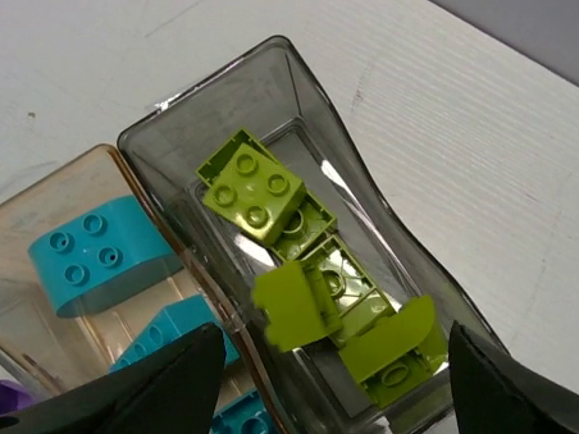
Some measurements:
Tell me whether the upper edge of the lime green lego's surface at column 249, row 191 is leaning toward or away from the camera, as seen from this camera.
away

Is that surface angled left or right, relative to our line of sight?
left

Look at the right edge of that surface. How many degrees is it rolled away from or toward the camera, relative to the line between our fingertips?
toward by 3°

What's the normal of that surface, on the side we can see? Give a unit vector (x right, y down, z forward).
x=-0.19, y=-0.23, z=-0.95

